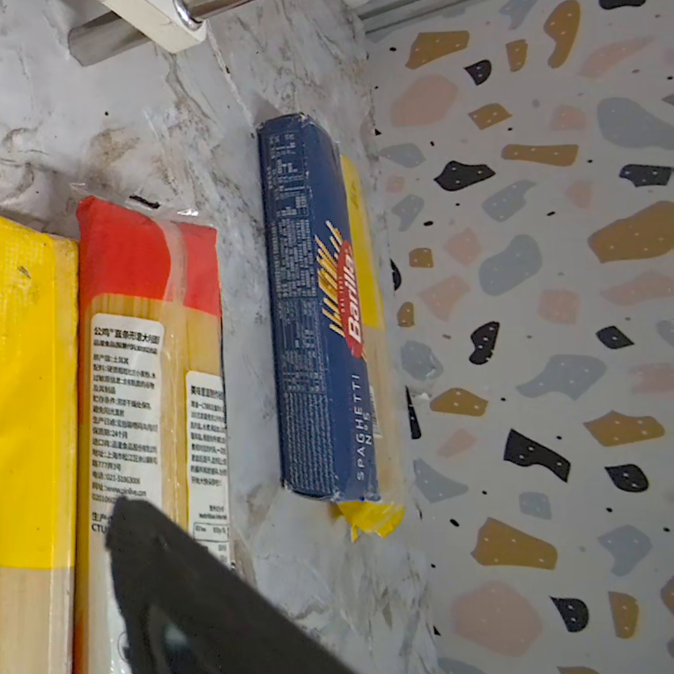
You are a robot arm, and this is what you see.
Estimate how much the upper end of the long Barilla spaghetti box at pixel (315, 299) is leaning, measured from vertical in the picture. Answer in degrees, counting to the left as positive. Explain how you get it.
Ends: upper (299, 113); lower (333, 501)
Result: 5
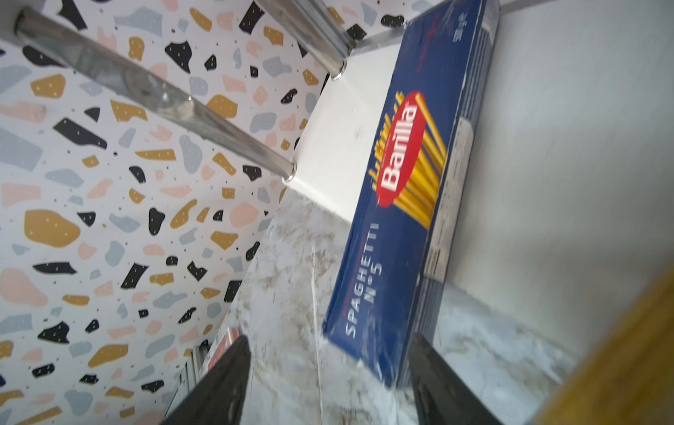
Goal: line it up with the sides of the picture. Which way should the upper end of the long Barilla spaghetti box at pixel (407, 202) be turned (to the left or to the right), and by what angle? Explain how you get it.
Ends: upper (457, 0); lower (365, 375)
Result: turn it 14° left
